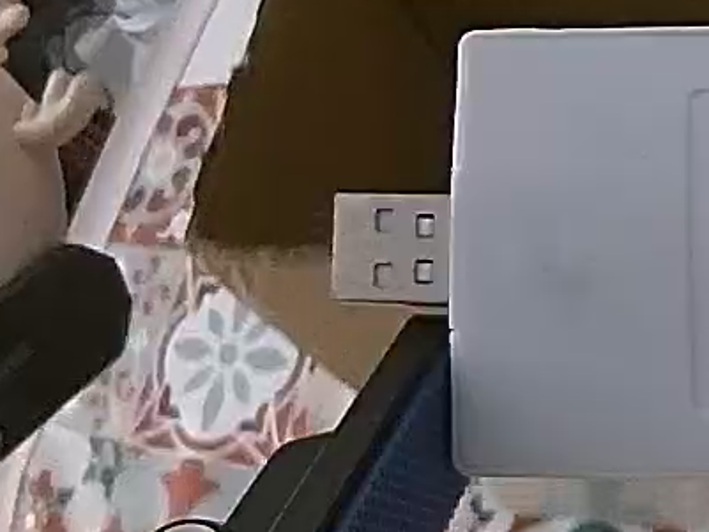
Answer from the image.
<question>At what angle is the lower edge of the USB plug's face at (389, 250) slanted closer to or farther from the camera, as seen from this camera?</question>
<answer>Closer by 6°.</answer>
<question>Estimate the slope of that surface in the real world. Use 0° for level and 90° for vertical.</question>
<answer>26°.</answer>
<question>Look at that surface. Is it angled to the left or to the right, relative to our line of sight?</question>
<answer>Left.</answer>
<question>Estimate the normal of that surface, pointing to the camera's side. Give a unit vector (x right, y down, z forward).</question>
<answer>(-0.39, -0.08, -0.92)</answer>
